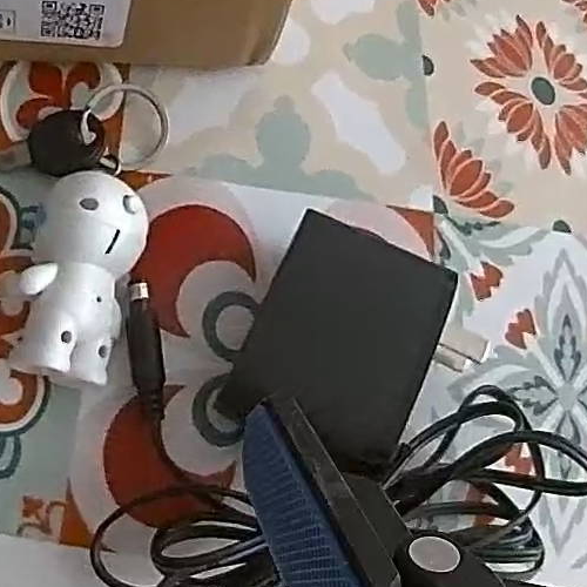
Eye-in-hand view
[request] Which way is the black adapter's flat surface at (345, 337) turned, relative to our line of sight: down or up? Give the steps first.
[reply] Normal (right, down, forward): [0.17, -0.29, -0.94]
Result: Up.
